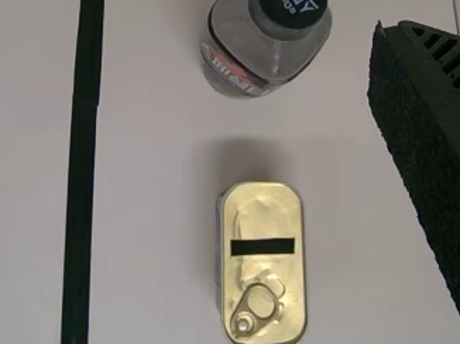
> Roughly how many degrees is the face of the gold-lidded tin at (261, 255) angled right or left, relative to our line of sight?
Right by 10°
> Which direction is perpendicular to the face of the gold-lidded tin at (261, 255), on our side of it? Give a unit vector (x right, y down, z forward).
(0.12, -0.01, -0.99)
